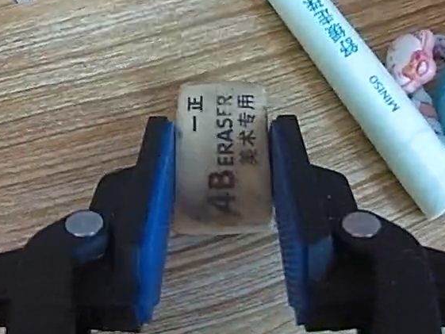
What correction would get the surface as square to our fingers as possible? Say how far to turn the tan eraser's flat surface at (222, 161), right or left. turn it 1 degree right
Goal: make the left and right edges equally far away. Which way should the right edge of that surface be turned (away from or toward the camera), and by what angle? 0 degrees
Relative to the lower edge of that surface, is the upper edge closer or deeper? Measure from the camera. deeper
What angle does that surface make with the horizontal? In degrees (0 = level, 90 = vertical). 6 degrees
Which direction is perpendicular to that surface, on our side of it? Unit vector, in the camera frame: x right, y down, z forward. [-0.01, -0.20, -0.98]
